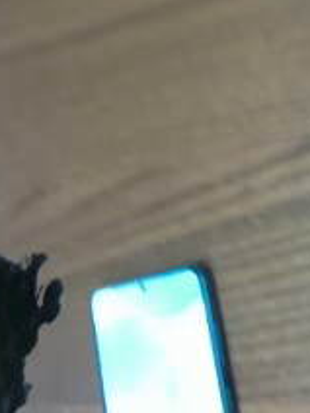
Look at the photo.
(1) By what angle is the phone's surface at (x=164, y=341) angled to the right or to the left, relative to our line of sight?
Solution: 40 deg left
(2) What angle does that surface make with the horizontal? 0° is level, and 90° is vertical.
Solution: 2 deg
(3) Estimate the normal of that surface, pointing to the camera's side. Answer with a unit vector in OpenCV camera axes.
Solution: x=-0.65, y=0.05, z=-0.76
